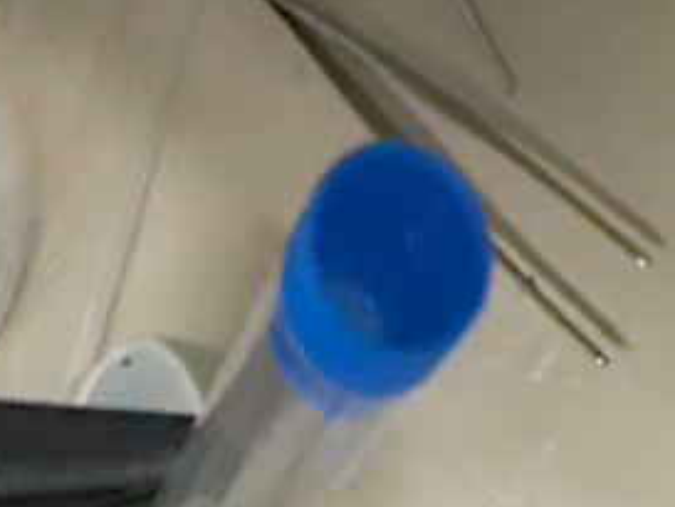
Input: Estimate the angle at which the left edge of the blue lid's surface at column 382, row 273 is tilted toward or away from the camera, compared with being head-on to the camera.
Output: 3° toward the camera.
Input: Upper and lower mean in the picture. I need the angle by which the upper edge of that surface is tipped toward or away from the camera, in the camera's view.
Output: 7° toward the camera.
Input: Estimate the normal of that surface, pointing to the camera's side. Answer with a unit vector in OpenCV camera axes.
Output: [0.03, 0.11, -0.99]
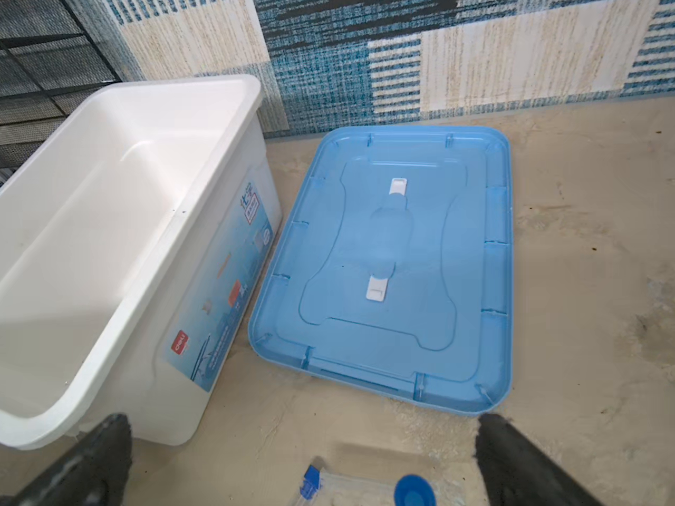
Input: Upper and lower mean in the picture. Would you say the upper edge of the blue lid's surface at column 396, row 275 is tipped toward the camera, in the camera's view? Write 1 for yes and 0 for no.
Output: 0
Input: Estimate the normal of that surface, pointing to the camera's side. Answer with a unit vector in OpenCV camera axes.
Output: [-0.17, -0.56, -0.81]
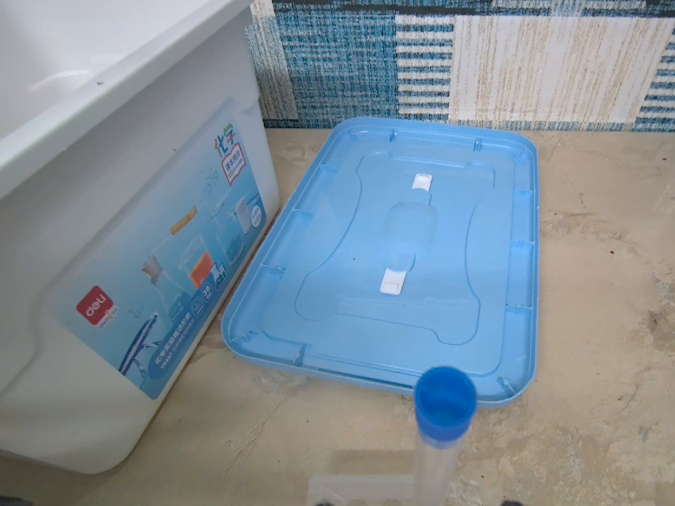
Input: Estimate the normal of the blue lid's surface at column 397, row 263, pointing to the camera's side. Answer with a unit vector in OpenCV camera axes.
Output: [-0.17, -0.71, -0.68]
